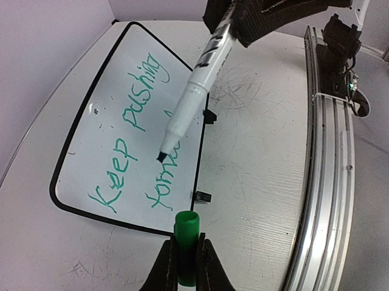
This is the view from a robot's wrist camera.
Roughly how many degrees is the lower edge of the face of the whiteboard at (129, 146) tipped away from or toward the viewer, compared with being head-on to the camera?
toward the viewer by 11 degrees

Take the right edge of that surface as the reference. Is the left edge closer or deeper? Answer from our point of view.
closer

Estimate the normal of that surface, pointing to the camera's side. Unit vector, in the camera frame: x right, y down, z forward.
(0.76, -0.17, -0.63)

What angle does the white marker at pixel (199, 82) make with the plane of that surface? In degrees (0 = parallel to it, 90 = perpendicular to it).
33 degrees

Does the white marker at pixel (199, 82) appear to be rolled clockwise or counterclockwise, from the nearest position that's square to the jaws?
clockwise

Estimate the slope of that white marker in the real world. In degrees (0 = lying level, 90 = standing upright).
26 degrees

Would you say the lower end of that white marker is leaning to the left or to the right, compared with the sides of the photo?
to the left

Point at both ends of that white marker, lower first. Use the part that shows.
(161, 161) and (239, 4)

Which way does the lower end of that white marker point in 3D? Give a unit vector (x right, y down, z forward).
(-0.44, 0.89, 0.09)

